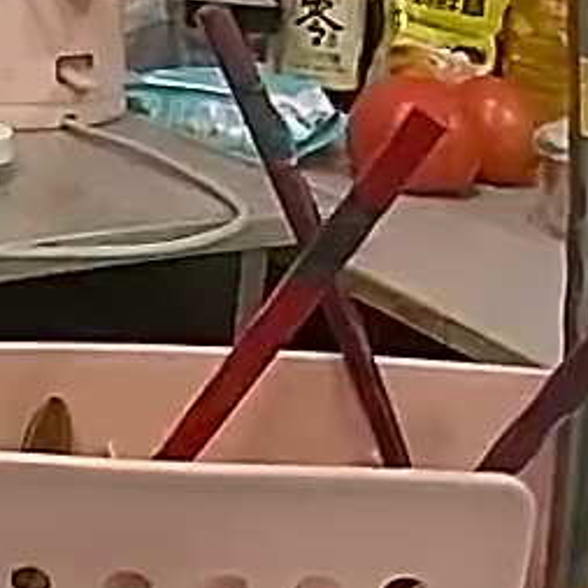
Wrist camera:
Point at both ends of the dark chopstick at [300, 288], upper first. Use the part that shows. [432, 115] and [167, 463]
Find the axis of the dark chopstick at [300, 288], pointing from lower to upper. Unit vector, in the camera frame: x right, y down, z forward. x=0.56, y=-0.74, z=-0.36
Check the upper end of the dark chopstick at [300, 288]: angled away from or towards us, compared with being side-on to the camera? Towards
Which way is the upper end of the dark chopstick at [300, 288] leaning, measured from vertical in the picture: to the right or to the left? Right
